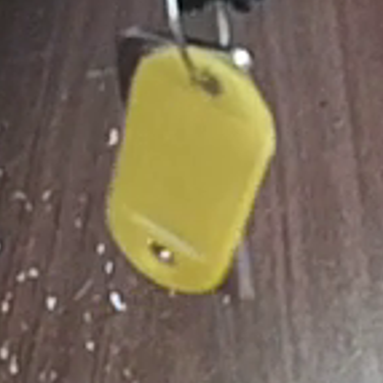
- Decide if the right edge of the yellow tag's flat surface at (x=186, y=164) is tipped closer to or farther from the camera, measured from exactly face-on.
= closer
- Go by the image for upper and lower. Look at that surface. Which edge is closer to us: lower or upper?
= upper
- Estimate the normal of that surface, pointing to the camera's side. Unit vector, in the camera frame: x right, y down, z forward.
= (-0.47, 0.58, -0.67)
